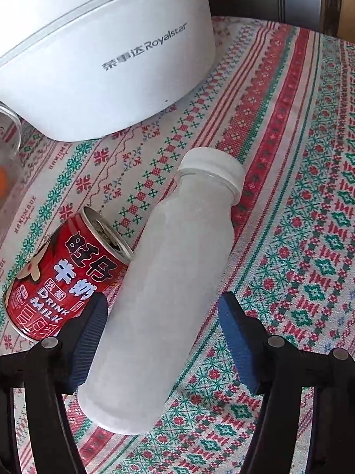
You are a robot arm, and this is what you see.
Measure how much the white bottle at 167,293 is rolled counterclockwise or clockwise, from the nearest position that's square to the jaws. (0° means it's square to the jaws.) 23° clockwise.
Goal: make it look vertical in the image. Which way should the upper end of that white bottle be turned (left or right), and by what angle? Turn it 22° left.
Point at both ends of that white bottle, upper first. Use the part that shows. 220,150 and 108,431
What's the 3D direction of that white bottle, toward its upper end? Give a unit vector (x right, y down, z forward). [0.36, -0.92, 0.18]
